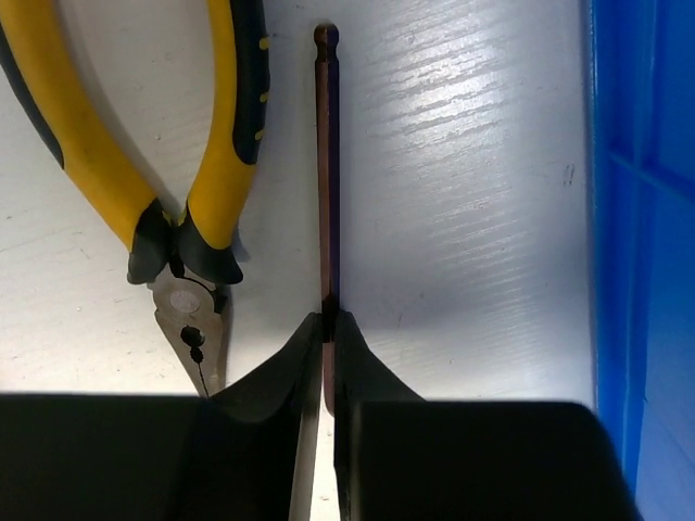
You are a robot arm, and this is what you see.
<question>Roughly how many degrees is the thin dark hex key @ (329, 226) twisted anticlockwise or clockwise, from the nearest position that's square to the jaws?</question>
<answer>1 degree clockwise.</answer>
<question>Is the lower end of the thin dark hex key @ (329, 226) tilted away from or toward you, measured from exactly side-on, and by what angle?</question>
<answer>33 degrees away.</answer>
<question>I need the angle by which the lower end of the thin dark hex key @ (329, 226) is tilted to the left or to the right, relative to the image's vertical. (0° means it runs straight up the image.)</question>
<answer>0 degrees.</answer>
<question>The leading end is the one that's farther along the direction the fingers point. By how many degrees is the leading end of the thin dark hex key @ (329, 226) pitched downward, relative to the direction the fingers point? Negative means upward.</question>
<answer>-72</answer>
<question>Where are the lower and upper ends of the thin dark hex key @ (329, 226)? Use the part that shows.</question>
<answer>(330, 413) and (328, 24)</answer>
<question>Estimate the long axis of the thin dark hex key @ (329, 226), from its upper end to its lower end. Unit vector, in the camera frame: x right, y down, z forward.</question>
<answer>(-0.02, 0.85, 0.53)</answer>
